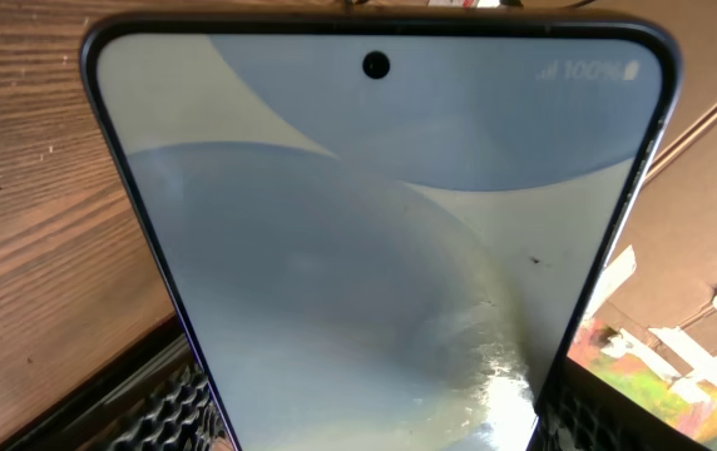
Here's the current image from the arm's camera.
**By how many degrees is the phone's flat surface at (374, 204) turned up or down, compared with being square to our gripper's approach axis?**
Down by 7°.

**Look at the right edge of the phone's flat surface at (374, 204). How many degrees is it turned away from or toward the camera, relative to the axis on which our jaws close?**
Toward by 1°.

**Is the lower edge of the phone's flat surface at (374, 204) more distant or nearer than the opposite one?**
More distant.

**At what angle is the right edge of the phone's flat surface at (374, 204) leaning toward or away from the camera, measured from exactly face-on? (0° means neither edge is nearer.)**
Toward by 3°.

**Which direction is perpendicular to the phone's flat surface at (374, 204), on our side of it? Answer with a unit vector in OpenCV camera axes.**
x=-0.08, y=0.54, z=-0.84

